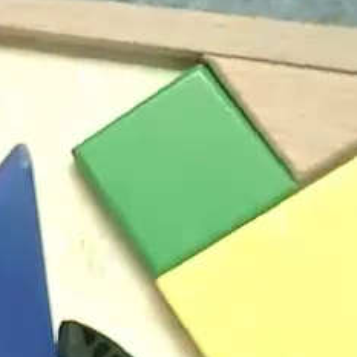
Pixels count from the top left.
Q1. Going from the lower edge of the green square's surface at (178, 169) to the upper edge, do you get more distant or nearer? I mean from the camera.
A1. More distant.

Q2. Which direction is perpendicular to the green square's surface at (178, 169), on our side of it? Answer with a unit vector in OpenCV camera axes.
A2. [0.06, -0.19, -0.98]

